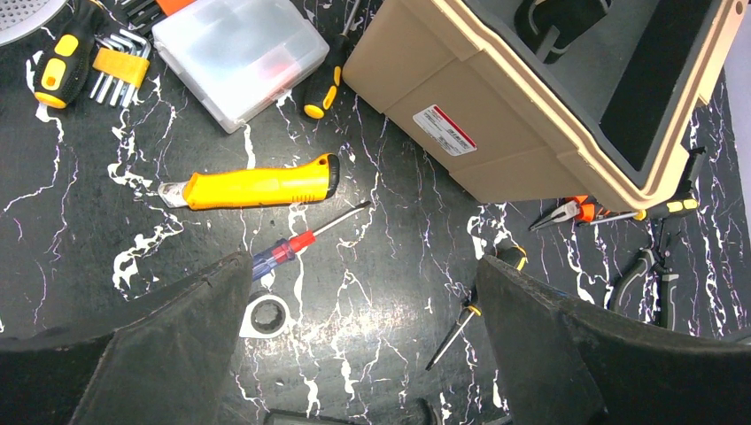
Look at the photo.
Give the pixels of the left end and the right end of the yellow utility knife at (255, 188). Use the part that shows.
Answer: (159, 199) and (341, 179)
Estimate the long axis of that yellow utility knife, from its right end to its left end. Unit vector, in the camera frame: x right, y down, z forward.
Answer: [-0.94, 0.12, -0.31]
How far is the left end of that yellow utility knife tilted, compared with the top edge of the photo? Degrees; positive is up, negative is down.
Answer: -6
